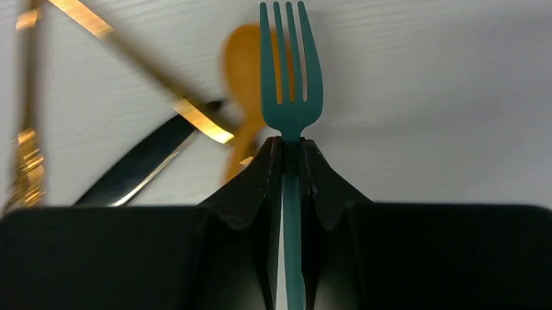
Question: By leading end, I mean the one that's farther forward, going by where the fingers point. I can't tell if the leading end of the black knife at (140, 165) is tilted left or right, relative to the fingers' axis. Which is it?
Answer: right

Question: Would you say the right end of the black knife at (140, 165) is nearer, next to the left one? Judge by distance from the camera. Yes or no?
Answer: yes

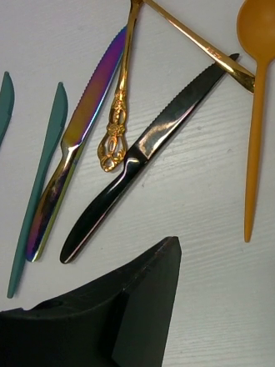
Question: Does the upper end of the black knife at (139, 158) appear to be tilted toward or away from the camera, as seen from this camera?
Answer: toward

